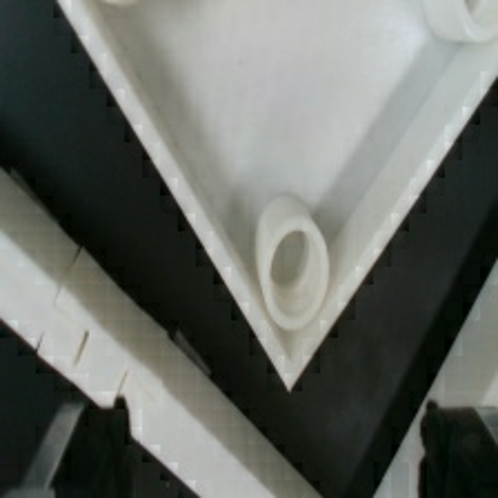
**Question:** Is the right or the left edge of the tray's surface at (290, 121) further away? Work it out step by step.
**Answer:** Normal (right, down, forward): (0.14, 0.31, -0.94)
Result: The right edge.

